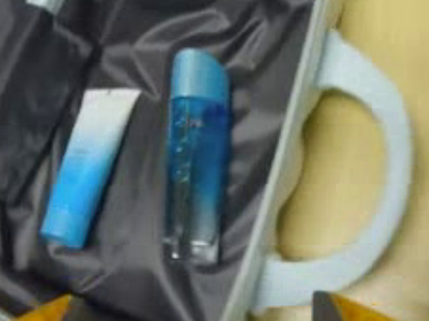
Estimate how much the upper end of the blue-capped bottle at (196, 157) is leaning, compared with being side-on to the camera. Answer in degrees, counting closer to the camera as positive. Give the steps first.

Ends: upper (202, 50); lower (191, 263)
Axis, lower to upper (right, down, forward): x=0.04, y=-0.99, z=0.17
Result: -10

